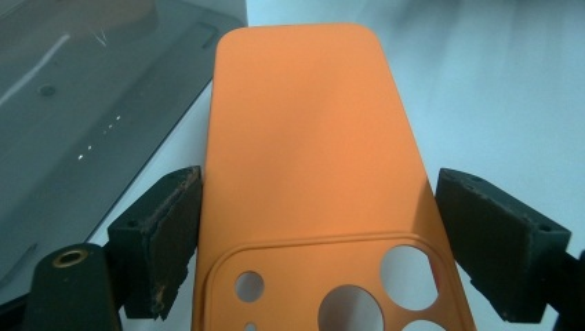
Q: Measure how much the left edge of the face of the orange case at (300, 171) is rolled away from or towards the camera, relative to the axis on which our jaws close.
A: 1° towards
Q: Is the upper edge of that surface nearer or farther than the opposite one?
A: farther
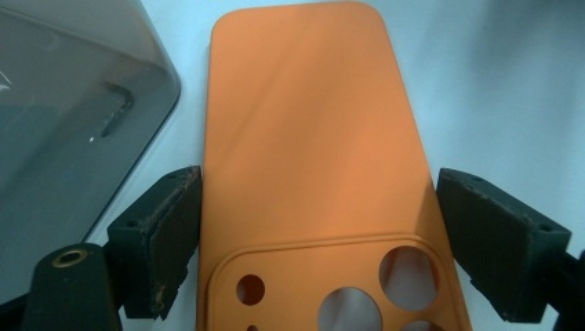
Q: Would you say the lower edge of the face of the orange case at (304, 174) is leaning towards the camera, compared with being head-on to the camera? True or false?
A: true
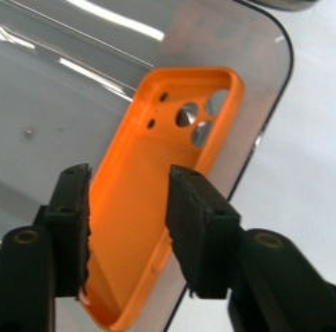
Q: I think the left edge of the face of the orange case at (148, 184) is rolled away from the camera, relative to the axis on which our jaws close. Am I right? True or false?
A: true
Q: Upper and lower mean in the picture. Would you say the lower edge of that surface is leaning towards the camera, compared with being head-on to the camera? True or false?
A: true
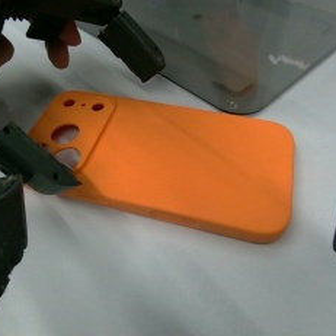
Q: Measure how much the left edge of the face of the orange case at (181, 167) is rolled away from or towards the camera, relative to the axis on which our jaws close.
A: 4° away
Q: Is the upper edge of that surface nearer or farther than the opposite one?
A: farther
